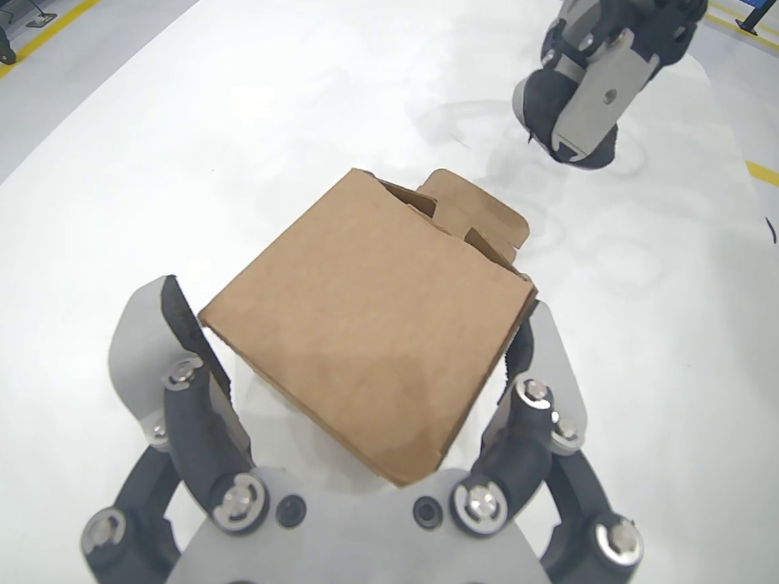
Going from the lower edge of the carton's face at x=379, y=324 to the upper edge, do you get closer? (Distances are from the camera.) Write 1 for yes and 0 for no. 0
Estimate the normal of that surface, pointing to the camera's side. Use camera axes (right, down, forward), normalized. x=0.18, y=-0.40, z=-0.90
